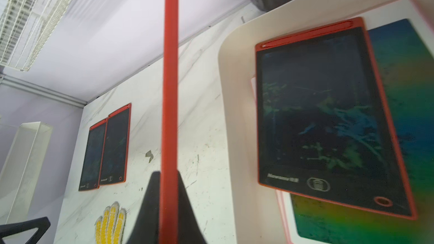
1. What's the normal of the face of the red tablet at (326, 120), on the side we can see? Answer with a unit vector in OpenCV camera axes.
x=-0.49, y=-0.22, z=-0.85
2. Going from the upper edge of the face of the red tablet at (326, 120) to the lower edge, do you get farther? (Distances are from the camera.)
no
